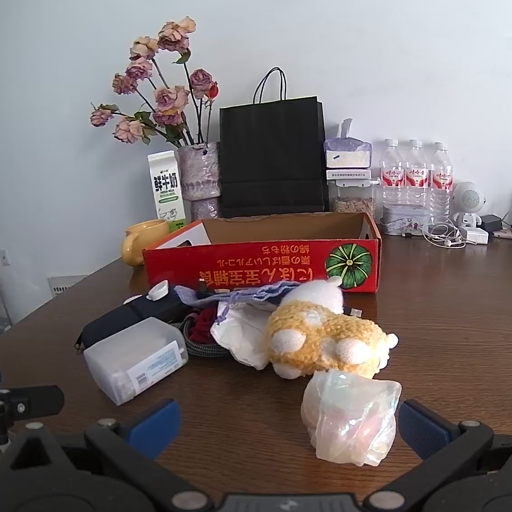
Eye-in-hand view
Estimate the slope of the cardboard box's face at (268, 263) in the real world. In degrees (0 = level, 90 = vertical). 88°
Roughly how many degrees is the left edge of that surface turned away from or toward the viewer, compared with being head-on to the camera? 12° away from the viewer
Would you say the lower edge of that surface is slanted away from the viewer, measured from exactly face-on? yes
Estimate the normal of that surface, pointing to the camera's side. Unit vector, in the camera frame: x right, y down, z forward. [-0.22, 0.33, -0.92]
